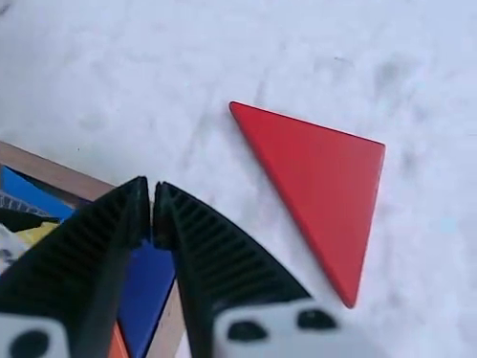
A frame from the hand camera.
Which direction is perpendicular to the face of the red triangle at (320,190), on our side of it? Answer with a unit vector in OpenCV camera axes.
[0.07, -0.27, -0.96]
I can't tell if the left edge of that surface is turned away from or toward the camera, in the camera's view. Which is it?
Toward the camera
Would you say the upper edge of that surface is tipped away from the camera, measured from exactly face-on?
Yes
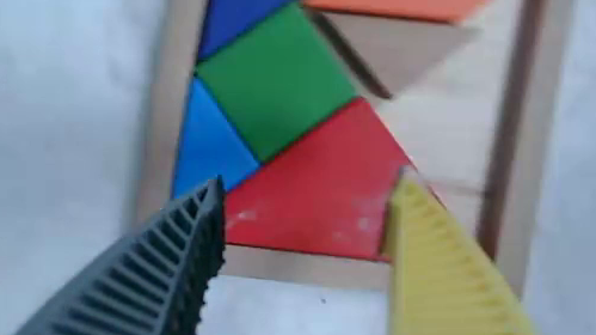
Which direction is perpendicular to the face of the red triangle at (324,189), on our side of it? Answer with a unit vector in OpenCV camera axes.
[0.10, 0.16, -0.98]
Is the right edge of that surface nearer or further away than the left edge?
Further away
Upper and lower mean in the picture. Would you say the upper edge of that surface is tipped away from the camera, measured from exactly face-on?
No
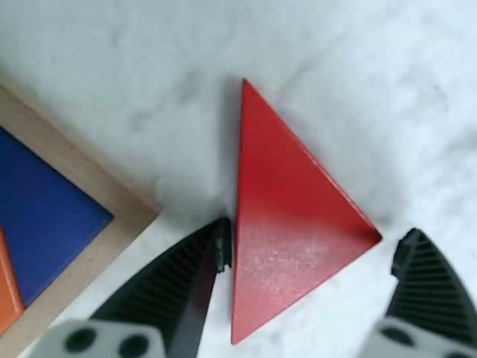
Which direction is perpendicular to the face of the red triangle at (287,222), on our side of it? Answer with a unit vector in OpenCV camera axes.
[0.03, 0.33, -0.94]
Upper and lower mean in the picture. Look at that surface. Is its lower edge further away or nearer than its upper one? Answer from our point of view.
Further away
